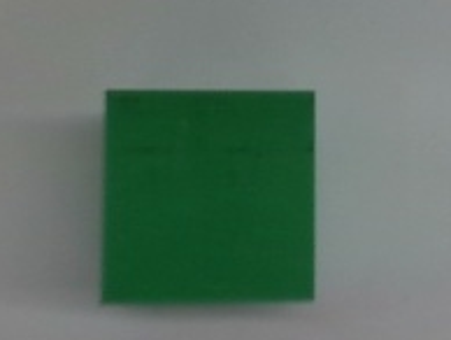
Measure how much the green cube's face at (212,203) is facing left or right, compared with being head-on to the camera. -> 1 degree right
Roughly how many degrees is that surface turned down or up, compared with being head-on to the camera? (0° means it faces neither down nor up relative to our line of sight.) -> 6 degrees down
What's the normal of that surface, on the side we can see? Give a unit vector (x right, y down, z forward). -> [0.02, 0.07, -1.00]
